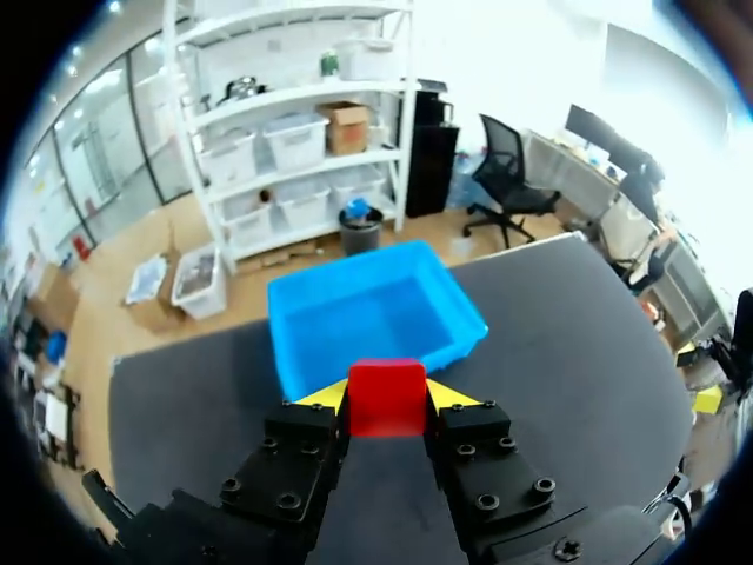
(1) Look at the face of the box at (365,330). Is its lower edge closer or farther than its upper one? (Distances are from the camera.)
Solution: closer
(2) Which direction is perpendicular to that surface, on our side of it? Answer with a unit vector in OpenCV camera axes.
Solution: [0.02, -0.63, -0.77]
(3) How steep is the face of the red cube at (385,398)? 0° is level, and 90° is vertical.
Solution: 31 degrees
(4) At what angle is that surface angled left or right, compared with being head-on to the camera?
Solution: left by 1 degree
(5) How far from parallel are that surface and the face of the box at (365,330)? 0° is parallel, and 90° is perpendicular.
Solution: 29 degrees
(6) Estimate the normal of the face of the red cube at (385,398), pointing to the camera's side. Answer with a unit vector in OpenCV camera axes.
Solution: [-0.05, -0.18, -0.98]
